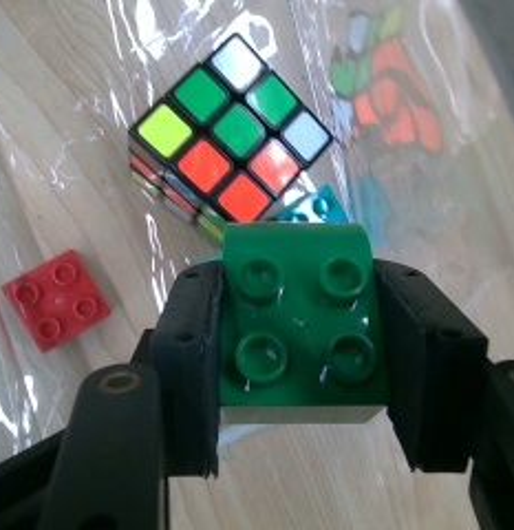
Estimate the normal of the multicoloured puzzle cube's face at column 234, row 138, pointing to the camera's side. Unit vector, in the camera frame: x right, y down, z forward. x=0.28, y=-0.02, z=-0.96
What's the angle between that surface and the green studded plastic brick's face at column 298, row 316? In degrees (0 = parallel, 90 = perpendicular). 27 deg
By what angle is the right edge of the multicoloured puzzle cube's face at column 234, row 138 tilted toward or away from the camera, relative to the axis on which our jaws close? 16 deg away
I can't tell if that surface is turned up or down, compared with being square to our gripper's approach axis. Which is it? Up
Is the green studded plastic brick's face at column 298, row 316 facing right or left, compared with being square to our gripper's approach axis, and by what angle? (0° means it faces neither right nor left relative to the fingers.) 1 deg left
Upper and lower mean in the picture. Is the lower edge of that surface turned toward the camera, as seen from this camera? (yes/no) Yes
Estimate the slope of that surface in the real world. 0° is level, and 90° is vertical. 28 deg
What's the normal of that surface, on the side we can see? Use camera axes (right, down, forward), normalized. x=0.00, y=-0.39, z=-0.92
